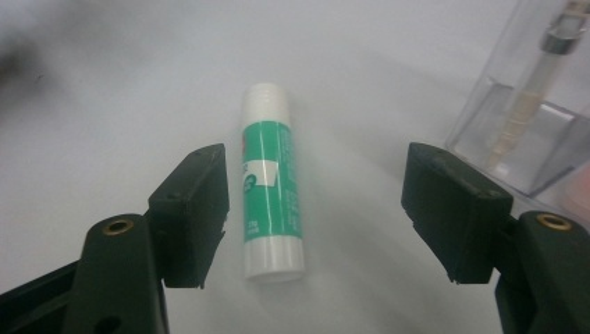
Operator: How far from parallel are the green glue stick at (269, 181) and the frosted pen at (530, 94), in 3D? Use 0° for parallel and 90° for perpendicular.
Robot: 67°
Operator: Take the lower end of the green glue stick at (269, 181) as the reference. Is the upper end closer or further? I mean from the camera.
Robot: further
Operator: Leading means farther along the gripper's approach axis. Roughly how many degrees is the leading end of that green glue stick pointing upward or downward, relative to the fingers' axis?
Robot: upward by 43°
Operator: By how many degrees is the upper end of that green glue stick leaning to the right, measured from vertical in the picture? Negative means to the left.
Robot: -3
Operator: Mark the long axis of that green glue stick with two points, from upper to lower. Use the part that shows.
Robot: (264, 83) and (274, 281)
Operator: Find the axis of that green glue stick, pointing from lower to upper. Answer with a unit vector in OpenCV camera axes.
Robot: [-0.09, -0.87, 0.49]
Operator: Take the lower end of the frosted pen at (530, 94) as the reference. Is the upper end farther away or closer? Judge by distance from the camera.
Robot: closer
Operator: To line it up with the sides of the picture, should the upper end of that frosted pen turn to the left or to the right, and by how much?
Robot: turn it to the left by 29°
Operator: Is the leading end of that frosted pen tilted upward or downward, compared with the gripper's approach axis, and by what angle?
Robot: downward by 71°
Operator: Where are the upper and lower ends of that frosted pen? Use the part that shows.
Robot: (583, 0) and (490, 169)
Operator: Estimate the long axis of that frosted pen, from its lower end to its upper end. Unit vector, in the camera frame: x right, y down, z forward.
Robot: [0.03, -0.79, -0.61]
